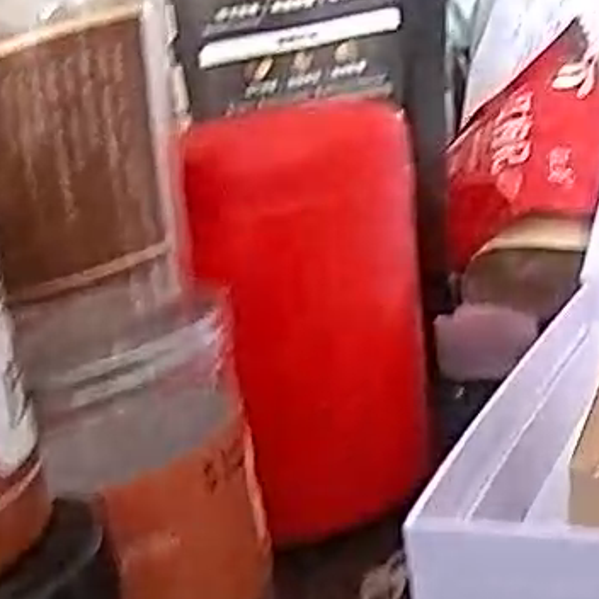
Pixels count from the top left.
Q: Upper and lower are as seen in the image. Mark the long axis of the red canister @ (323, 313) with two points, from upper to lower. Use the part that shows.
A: (295, 101) and (361, 527)
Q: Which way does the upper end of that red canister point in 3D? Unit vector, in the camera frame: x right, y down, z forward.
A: [-0.19, -0.95, -0.24]
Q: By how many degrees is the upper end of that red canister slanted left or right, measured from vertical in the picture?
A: 9° left
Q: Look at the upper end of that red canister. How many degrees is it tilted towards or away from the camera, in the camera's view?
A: 15° towards
